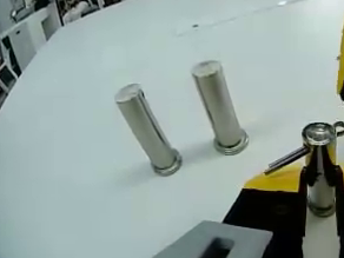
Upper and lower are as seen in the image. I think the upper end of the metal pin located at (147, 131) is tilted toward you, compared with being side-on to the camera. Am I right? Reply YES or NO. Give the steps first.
Ends: upper (123, 87); lower (174, 172)
Axis, lower to upper (right, down, forward): x=-0.38, y=-0.71, z=-0.59
Result: YES

